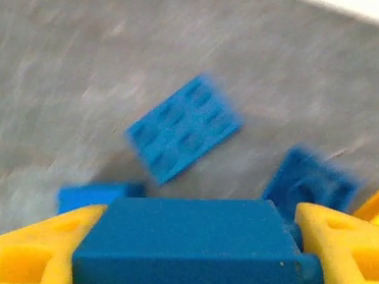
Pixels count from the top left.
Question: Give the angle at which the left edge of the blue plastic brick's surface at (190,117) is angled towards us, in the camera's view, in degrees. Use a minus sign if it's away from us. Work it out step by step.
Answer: Normal (right, down, forward): [-0.21, -0.02, -0.98]
Result: -12

